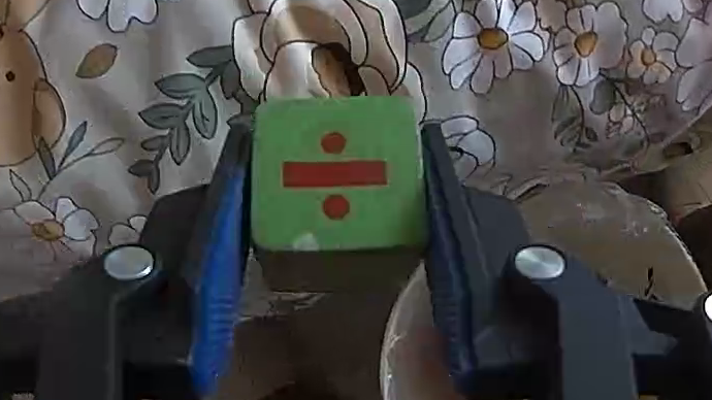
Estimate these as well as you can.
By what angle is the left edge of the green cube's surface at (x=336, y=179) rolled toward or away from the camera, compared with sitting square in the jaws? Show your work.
Normal (right, down, forward): x=0.06, y=-0.38, z=-0.92
Line between the fingertips: x=1.00, y=0.00, z=0.04
Result: Toward the camera by 2°.
